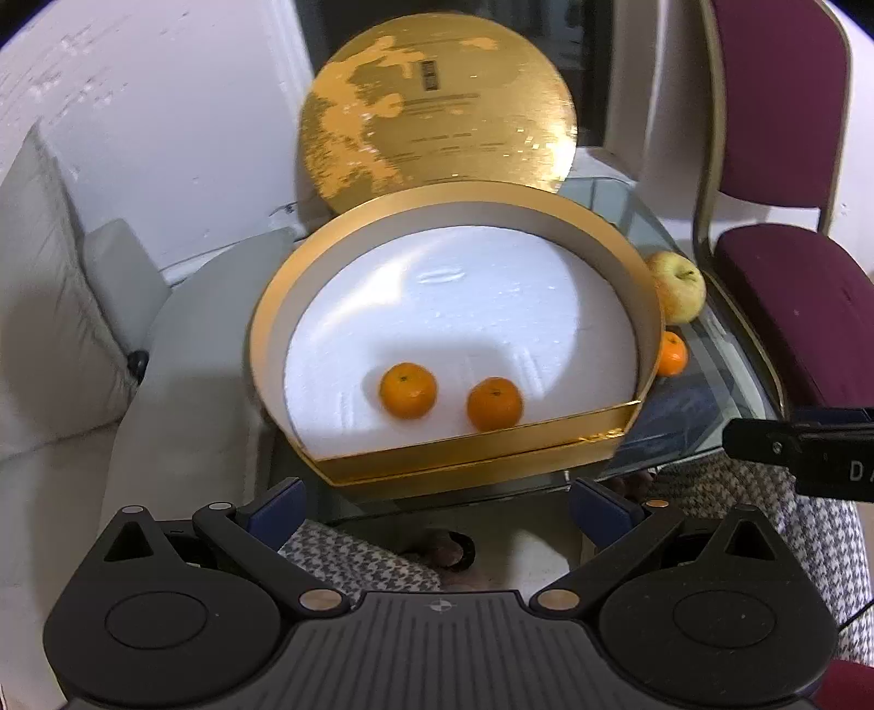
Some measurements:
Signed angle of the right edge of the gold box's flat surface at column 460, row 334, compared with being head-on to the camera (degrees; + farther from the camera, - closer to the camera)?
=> -5
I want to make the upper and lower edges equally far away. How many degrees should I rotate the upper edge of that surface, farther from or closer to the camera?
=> turn it 40 deg closer to the camera
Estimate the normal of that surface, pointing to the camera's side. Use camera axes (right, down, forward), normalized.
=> [-0.12, -0.60, -0.79]
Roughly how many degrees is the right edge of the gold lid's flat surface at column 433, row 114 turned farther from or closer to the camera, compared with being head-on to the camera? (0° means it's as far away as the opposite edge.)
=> 1 deg closer
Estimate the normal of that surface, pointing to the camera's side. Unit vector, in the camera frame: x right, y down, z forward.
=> [-0.01, 0.20, -0.98]
